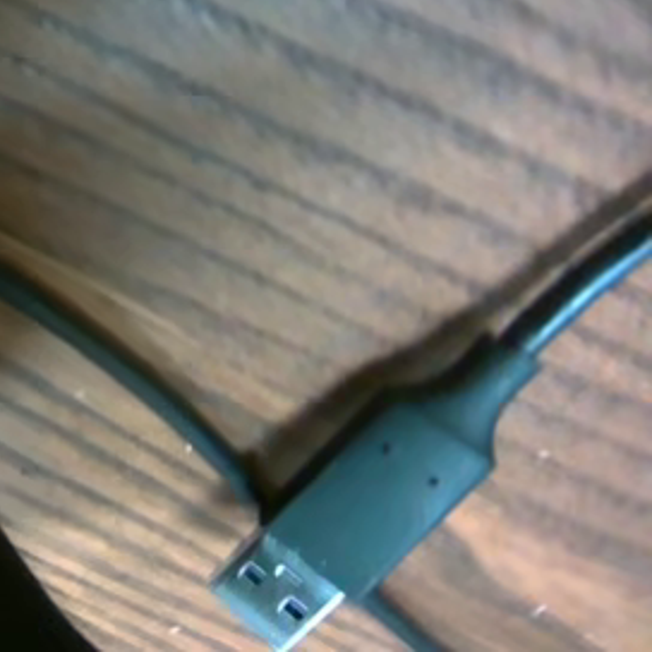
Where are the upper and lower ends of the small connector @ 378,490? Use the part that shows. 516,346 and 248,625
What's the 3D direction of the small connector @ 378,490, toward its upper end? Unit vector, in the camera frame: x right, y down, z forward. [0.62, -0.79, -0.03]
